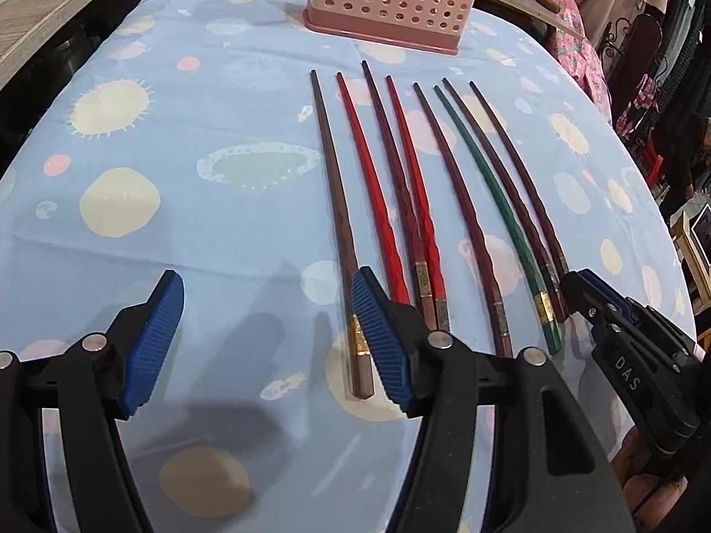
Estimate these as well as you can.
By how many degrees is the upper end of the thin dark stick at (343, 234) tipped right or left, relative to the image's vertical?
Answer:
8° left
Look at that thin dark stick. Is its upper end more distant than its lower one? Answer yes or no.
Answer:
Yes
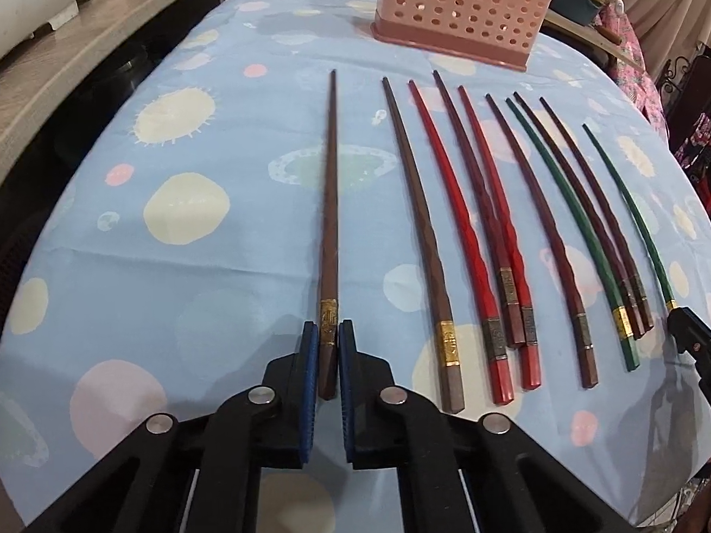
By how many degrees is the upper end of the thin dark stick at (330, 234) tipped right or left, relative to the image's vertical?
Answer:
1° right
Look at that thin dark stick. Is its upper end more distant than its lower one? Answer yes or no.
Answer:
Yes
